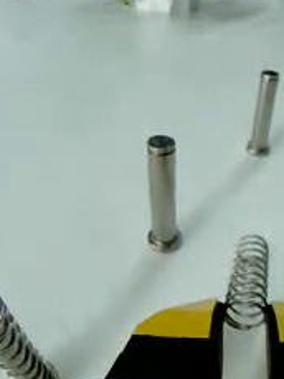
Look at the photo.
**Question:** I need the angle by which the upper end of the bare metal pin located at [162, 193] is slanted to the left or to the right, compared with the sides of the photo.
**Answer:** To the left by 2°.

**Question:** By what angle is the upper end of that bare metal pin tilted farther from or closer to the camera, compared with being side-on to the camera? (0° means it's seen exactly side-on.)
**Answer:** Closer to the camera by 43°.

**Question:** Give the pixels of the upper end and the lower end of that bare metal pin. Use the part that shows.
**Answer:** [160, 135] and [165, 251]

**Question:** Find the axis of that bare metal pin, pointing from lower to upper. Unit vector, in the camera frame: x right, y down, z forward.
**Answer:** (-0.06, -0.76, -0.65)

